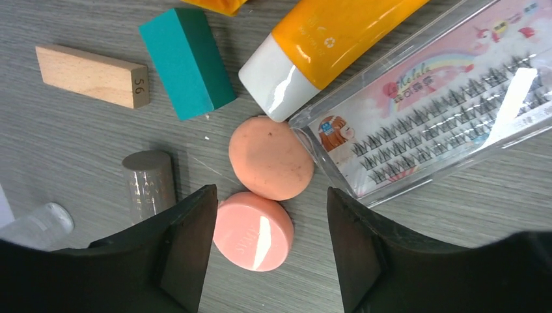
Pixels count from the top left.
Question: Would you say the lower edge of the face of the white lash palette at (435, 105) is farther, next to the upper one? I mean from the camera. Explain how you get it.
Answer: Normal (right, down, forward): (-0.31, 0.40, -0.86)
Result: yes

